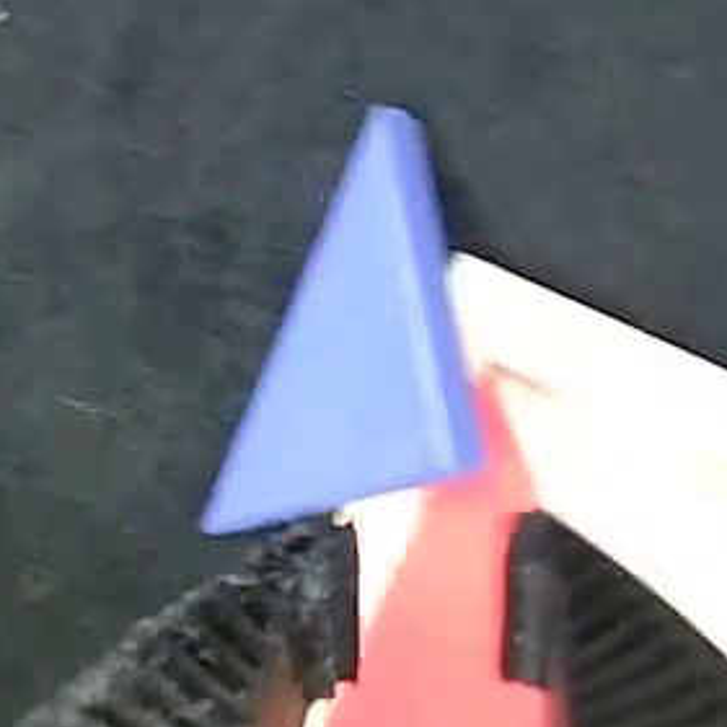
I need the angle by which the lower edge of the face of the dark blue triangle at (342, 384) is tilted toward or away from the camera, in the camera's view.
away by 8°

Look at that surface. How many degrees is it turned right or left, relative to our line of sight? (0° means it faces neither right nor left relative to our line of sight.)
left by 37°

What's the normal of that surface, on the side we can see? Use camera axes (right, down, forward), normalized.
x=-0.59, y=0.10, z=-0.80

